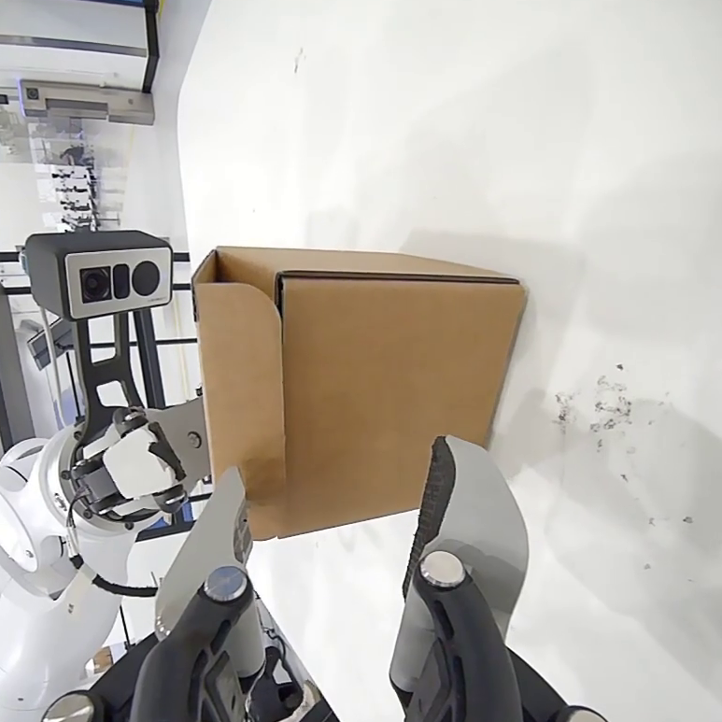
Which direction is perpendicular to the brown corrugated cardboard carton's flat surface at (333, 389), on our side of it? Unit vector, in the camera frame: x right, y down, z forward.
(0.37, 0.32, -0.87)
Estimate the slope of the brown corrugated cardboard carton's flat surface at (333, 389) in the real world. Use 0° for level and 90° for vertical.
83°
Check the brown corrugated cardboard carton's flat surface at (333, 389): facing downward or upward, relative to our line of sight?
Downward
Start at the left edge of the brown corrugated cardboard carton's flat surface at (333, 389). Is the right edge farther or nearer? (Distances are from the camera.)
Farther
